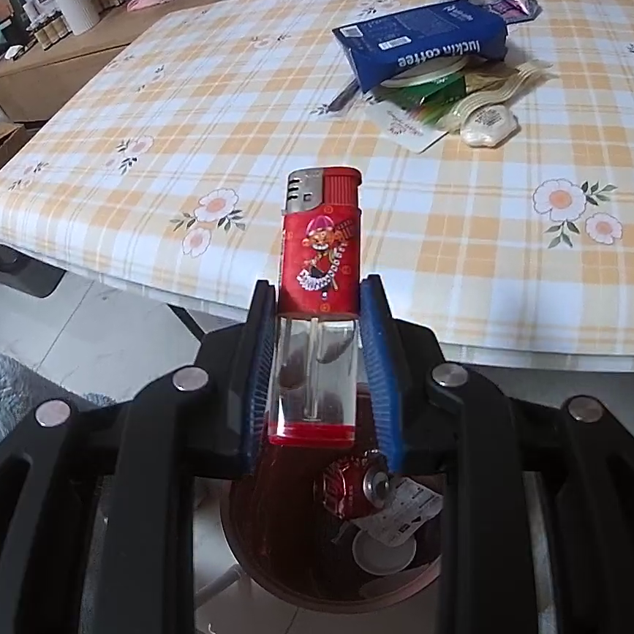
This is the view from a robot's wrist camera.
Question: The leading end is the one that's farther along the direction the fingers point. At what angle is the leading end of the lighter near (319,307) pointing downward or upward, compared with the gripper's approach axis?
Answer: 47° up

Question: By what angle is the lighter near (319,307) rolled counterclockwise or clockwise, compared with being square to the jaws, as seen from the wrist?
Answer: 2° CW

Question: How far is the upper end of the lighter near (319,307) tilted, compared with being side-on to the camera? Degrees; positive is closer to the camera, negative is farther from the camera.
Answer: -14

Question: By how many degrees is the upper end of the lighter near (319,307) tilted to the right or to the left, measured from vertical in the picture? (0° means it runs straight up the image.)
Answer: 2° right

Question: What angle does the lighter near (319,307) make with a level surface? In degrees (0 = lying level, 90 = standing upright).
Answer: 17°

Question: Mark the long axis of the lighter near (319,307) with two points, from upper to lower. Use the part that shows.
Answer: (324,166) and (315,446)

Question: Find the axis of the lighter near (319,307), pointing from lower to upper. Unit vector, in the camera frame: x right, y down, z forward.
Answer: [0.03, -0.98, 0.20]

